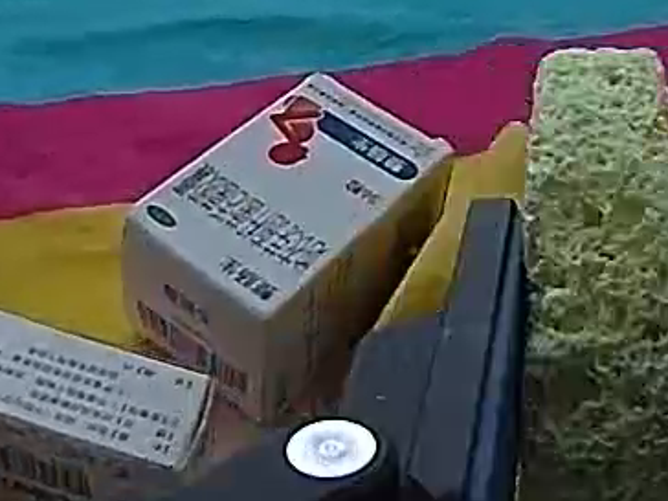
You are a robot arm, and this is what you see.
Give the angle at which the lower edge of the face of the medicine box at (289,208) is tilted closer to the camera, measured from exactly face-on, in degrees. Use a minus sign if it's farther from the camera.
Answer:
43
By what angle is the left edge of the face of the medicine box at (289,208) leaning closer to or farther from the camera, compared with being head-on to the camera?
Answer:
closer to the camera by 5 deg
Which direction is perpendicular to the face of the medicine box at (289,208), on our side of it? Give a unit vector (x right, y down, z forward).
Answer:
[0.08, -0.65, -0.75]
